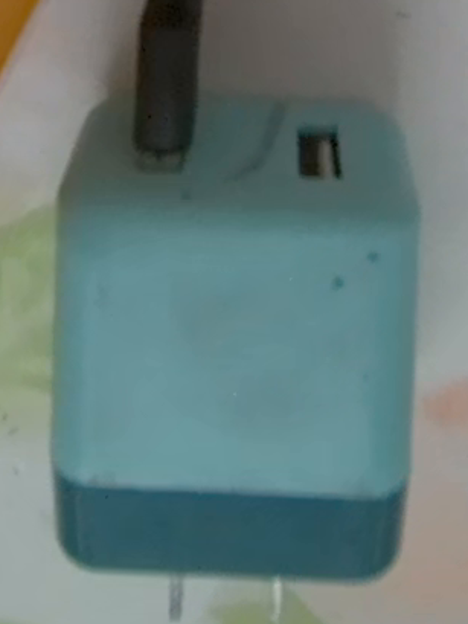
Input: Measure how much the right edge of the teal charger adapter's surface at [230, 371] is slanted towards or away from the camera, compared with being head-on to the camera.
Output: Towards the camera by 6°
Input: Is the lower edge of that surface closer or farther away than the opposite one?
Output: Farther away
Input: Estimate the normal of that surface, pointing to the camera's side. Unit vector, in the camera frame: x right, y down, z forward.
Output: x=-0.08, y=0.50, z=-0.86
